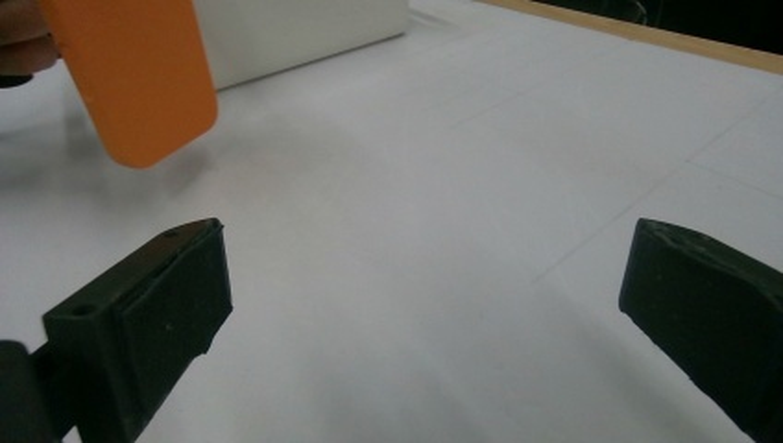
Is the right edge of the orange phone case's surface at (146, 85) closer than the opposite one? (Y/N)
N
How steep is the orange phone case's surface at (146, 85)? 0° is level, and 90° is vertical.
89 degrees
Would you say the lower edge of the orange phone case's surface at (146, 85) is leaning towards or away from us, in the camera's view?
Away from us
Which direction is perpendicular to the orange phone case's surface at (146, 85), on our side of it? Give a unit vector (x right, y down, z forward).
[0.86, 0.33, -0.39]
